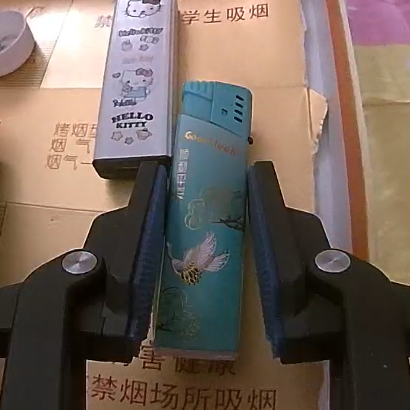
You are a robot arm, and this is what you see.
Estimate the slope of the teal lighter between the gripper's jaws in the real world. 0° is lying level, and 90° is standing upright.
5°
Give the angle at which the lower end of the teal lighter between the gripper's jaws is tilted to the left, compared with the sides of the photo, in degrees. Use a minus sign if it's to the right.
5
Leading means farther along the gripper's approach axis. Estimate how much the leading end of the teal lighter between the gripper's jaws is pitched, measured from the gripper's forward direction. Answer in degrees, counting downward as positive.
-42
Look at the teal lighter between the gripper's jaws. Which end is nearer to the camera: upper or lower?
the lower end
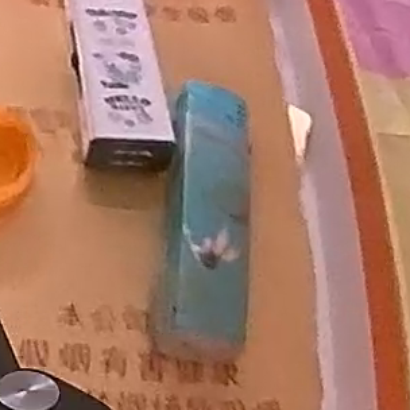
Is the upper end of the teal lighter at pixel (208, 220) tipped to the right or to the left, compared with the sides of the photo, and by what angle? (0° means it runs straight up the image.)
5° to the right
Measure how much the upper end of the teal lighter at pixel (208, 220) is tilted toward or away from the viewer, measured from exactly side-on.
35° away from the viewer
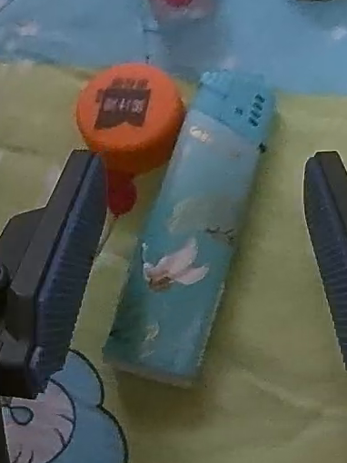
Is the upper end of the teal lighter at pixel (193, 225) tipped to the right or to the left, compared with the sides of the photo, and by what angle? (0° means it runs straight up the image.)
18° to the right
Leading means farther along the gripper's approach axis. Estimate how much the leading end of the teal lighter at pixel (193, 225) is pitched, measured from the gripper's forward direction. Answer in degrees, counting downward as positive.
-35
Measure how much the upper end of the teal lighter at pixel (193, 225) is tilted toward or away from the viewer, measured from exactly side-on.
20° away from the viewer
